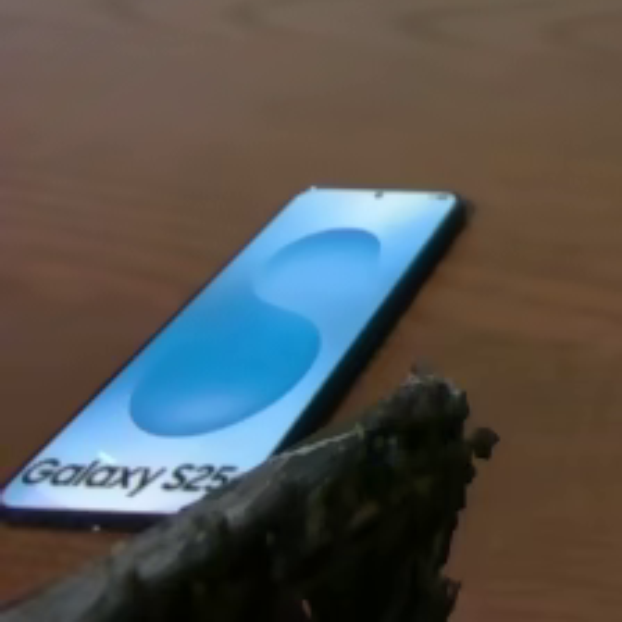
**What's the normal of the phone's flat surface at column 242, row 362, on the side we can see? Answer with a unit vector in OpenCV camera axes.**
[-0.32, -0.74, -0.59]

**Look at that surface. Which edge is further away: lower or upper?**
the upper edge

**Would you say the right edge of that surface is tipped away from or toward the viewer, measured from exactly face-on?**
toward

